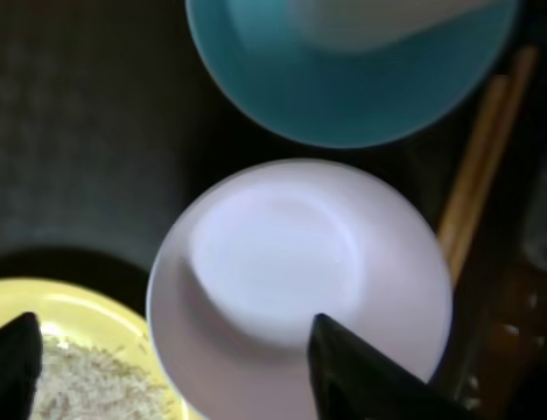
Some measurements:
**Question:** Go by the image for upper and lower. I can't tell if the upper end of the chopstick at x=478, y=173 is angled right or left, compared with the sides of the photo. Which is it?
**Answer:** right

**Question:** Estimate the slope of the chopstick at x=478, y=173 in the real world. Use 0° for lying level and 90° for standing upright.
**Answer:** 1°

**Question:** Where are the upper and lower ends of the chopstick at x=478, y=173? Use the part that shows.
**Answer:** x=521, y=47 and x=442, y=282

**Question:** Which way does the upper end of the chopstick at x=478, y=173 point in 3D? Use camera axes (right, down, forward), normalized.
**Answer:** x=0.26, y=-0.96, z=-0.04

